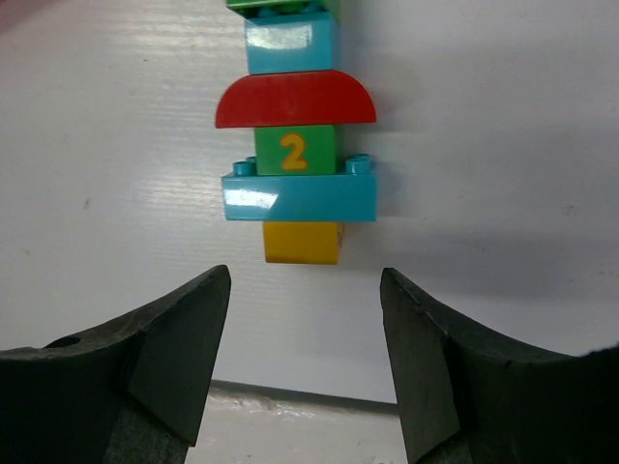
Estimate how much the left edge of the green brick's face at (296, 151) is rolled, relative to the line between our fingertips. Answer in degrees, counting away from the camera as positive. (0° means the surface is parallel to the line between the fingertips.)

10

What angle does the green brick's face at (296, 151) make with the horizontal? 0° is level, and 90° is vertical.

1 degree

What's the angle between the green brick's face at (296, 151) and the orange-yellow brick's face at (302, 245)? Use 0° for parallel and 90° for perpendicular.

2 degrees

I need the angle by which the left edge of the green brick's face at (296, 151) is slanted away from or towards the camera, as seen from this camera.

14 degrees away

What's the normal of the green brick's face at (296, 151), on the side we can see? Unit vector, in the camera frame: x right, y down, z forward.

[-0.20, 0.33, -0.92]

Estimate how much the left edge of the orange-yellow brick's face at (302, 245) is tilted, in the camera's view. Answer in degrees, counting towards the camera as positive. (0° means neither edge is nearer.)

-11

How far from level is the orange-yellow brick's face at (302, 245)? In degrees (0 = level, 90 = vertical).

2 degrees

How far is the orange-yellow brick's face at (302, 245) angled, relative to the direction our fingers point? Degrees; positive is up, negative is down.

31

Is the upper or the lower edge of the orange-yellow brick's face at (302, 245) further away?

lower

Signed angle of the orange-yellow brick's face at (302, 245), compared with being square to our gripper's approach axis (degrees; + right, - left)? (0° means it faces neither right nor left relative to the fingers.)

-9

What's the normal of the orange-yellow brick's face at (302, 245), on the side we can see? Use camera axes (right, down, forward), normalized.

[-0.16, 0.32, -0.93]

